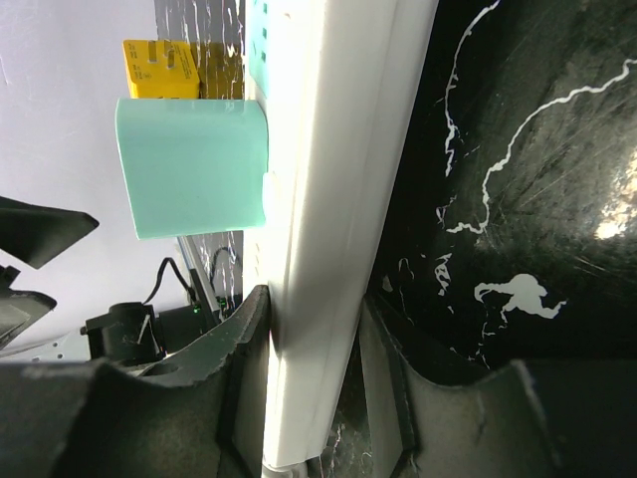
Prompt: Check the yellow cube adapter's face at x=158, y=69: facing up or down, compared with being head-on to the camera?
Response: Up

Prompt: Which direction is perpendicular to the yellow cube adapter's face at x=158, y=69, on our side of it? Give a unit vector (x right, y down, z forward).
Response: (0.28, -0.37, -0.89)

